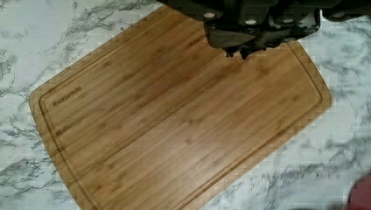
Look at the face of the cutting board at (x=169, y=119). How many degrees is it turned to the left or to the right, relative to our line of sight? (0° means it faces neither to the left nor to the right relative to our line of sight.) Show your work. Normal (right, down, forward): [-0.01, -0.16, -0.99]
Result: To the left by 4 degrees.
